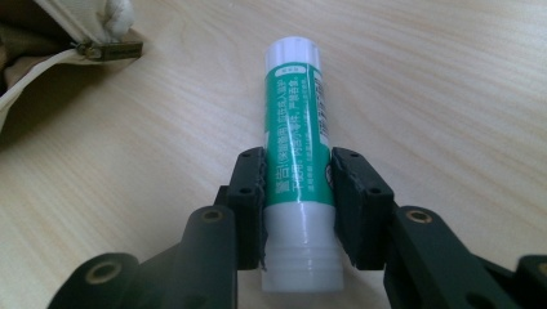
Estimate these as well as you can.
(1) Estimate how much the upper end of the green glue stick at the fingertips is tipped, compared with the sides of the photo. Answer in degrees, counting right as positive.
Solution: -4
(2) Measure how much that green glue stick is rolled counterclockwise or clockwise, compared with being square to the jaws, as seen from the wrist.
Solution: Counterclockwise by 2 degrees.
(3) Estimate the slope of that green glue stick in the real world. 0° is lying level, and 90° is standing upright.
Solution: 1 degree.
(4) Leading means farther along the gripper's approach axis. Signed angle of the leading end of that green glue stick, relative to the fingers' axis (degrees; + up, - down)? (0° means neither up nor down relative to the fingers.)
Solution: 47
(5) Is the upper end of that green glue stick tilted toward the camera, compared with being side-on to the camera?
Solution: Nope.
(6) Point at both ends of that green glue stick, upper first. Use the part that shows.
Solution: (290, 37) and (306, 292)
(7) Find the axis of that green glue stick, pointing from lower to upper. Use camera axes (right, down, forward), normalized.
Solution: x=-0.02, y=-0.91, z=0.42
